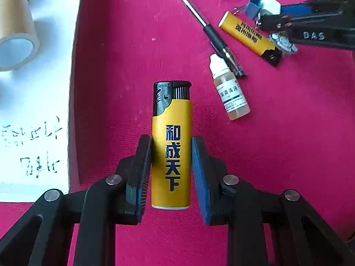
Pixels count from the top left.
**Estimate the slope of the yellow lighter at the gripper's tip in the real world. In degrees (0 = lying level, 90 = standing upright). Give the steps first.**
Ends: upper 174,80; lower 169,209
Axis, lower to upper (right, down, forward): x=0.03, y=-1.00, z=0.07
Up: x=0.24, y=-0.08, z=-0.97
Result: 1°

